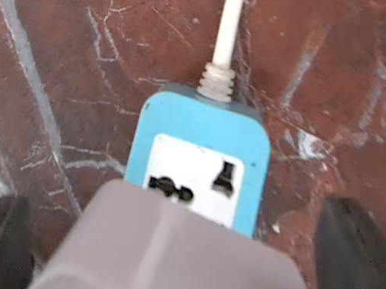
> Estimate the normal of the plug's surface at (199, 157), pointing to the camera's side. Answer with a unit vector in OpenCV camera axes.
[-0.07, 0.19, -0.98]
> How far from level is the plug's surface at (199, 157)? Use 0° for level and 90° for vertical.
1 degree.
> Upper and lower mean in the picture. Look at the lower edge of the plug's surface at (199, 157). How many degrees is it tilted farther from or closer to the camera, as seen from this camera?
Farther from the camera by 12 degrees.
